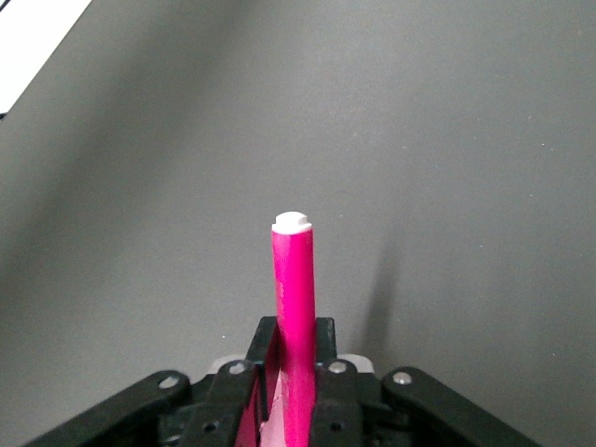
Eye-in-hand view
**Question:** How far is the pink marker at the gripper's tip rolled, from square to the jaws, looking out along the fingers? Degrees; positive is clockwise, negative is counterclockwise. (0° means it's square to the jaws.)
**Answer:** 0

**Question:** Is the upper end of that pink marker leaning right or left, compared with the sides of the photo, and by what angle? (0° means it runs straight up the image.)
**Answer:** 2° left

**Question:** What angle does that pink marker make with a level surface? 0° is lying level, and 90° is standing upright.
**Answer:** 33°

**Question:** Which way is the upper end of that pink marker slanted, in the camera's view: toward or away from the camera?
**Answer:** toward the camera

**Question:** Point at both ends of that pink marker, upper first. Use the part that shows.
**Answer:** [292, 211] and [300, 446]

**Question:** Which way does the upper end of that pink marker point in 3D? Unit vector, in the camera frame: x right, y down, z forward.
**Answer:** x=-0.03, y=-0.99, z=-0.14

